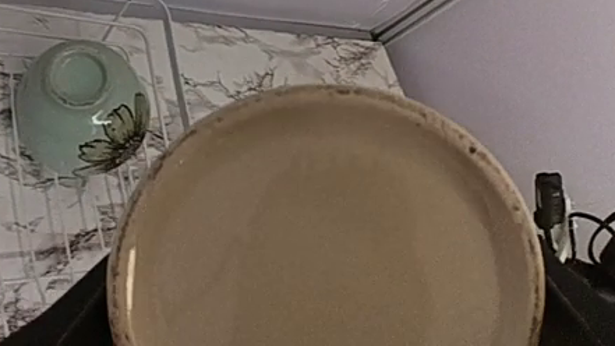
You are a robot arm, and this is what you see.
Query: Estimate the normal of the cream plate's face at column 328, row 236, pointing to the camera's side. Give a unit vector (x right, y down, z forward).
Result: x=0.05, y=-0.07, z=-1.00
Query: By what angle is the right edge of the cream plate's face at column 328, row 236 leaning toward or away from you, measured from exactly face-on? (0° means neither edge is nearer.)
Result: 6° away from me
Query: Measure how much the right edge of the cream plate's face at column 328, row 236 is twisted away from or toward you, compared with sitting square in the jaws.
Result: 6° away from me
